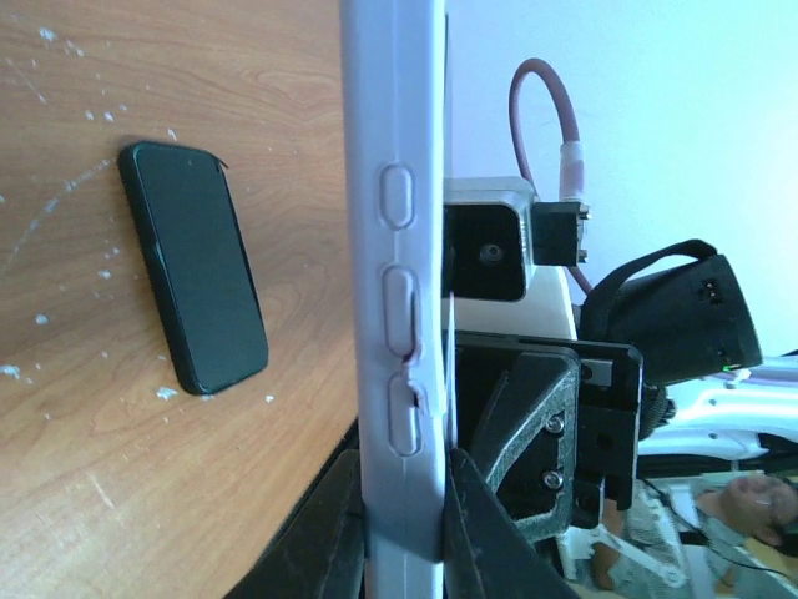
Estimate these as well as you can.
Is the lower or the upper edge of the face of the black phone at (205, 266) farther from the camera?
upper
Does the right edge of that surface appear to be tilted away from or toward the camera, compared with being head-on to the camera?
away
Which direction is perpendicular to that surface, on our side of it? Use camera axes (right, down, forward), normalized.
x=0.91, y=-0.18, z=-0.37
